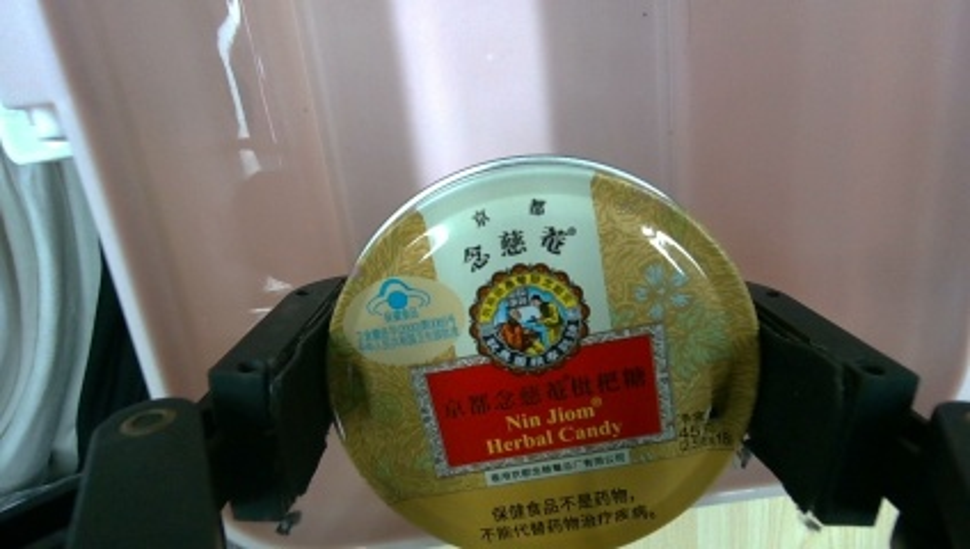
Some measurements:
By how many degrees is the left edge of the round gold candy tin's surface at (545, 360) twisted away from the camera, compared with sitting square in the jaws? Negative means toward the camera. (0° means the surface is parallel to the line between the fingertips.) 2
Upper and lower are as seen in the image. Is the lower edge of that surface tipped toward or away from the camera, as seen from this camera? Away
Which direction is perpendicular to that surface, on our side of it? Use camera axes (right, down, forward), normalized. [-0.02, 0.21, -0.98]
